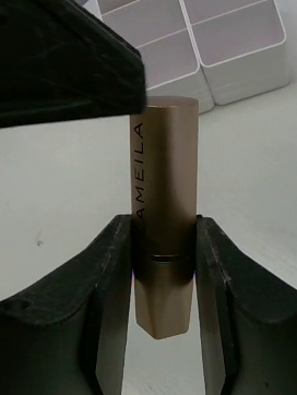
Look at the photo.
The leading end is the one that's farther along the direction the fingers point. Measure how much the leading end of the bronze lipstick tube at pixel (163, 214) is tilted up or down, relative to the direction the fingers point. 56° up.
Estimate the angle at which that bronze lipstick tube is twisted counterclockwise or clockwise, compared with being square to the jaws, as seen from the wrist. 1° clockwise.
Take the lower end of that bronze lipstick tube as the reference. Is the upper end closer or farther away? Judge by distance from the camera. Closer.
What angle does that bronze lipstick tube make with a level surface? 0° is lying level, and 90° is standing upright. 44°.
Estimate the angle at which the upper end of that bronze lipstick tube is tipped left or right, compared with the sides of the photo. 0°.
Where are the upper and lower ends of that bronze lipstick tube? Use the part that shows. (164, 96) and (163, 338)
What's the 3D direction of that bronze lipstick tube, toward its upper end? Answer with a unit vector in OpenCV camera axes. [-0.01, -0.94, -0.34]
